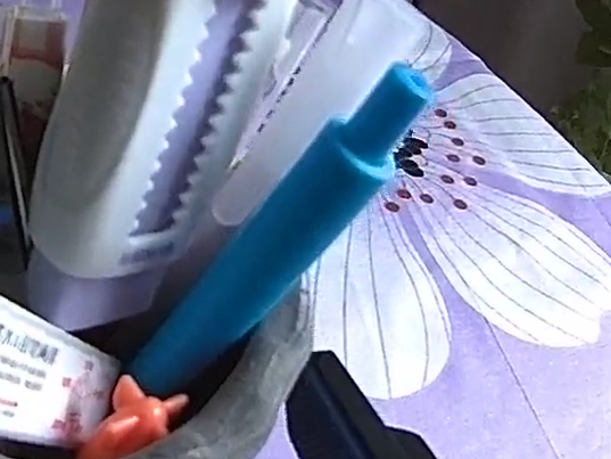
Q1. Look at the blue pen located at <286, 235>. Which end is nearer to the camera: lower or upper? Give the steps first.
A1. Ends: upper <420, 74>; lower <141, 389>
Axis, lower to upper (right, down, forward): x=0.59, y=-0.65, z=-0.48
Result: upper

